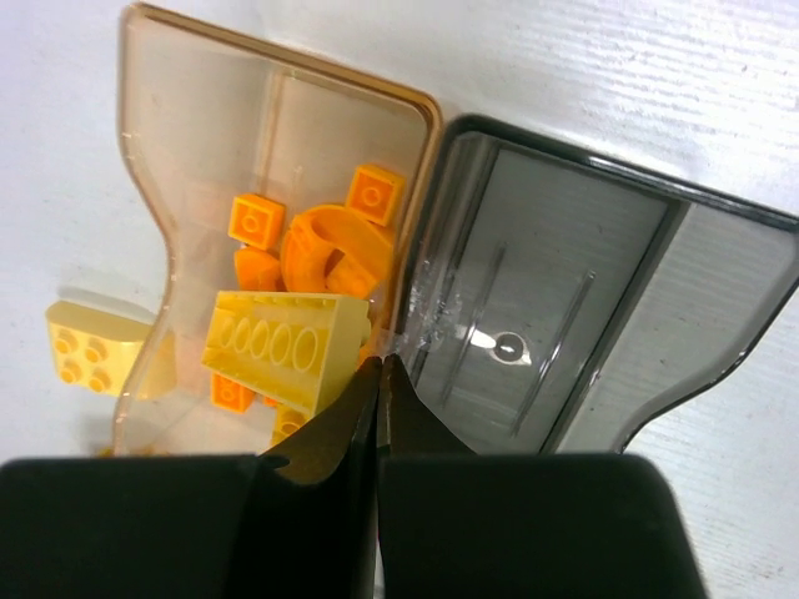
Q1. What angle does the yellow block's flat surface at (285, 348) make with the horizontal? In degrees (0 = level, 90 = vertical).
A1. 45°.

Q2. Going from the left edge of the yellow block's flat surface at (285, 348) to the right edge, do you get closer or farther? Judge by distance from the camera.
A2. Closer.

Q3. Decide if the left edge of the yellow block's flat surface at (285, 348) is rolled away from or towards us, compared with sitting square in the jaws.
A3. Away.

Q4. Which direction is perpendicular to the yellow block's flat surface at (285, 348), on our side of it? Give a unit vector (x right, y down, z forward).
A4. (-0.65, -0.25, -0.71)

